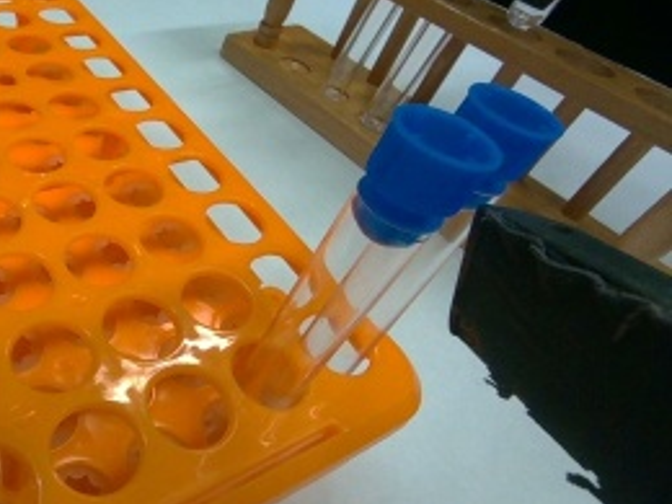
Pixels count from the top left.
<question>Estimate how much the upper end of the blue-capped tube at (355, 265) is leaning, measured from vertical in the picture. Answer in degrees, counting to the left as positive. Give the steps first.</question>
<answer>Ends: upper (461, 119); lower (255, 401)
Result: -36</answer>
